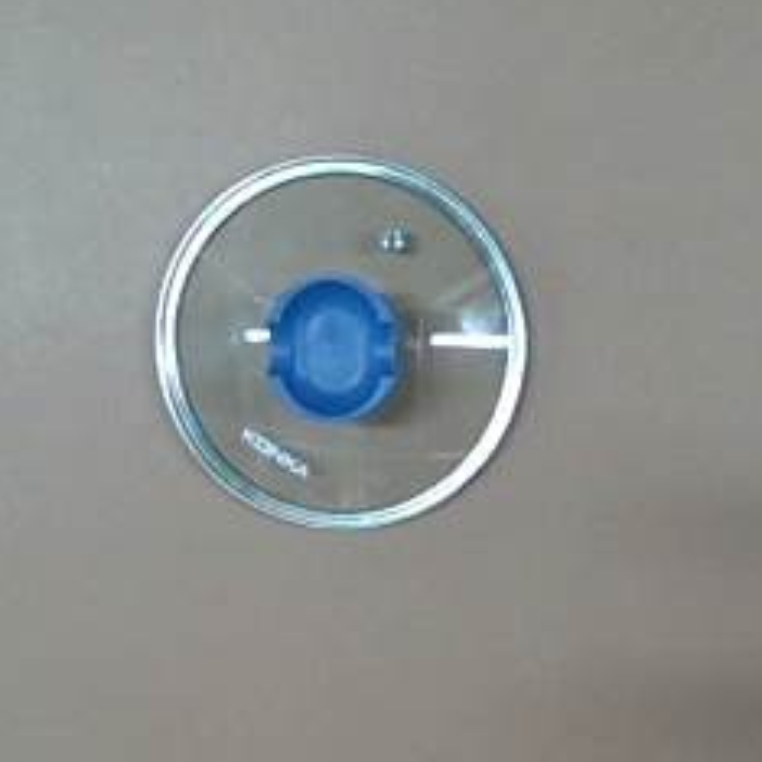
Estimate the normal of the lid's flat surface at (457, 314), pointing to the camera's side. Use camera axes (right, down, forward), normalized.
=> (-0.06, 0.03, -1.00)
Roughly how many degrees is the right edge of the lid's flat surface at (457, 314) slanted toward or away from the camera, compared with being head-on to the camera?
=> 0°
